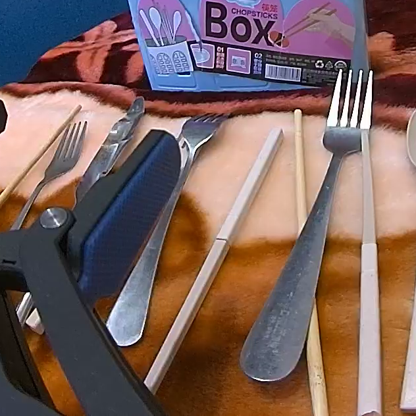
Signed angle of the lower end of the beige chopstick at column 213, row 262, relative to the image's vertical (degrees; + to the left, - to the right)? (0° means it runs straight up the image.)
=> 26
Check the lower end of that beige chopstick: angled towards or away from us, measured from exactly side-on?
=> Towards.
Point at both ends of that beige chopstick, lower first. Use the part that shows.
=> column 149, row 390 and column 279, row 129
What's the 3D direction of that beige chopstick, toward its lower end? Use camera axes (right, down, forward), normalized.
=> x=-0.41, y=0.70, z=-0.58
